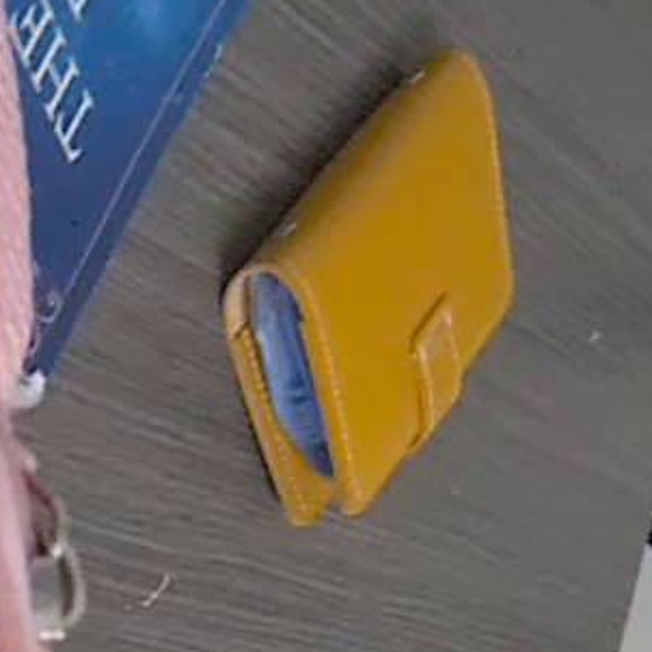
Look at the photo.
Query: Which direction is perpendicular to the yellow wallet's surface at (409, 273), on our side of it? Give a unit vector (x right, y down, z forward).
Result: (0.87, -0.06, -0.49)
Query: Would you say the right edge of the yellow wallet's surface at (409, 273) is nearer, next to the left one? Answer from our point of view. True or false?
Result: false
